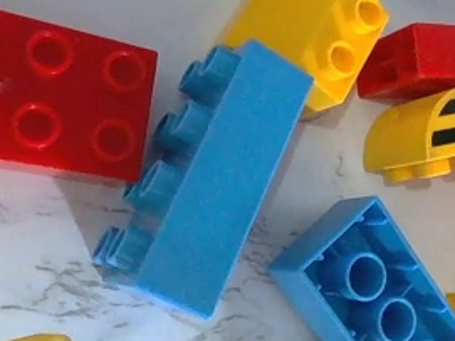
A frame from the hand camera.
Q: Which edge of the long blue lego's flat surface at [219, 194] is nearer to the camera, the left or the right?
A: the left edge
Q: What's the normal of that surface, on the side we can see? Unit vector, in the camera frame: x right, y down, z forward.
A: (0.37, -0.09, -0.93)
